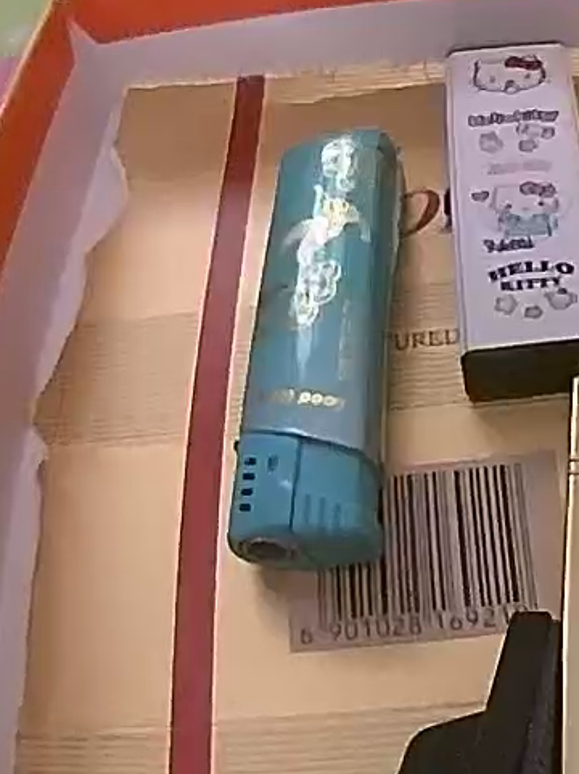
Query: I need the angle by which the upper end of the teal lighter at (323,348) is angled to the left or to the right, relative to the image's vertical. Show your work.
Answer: Ends: upper (353,125); lower (304,571)
Result: 6° right
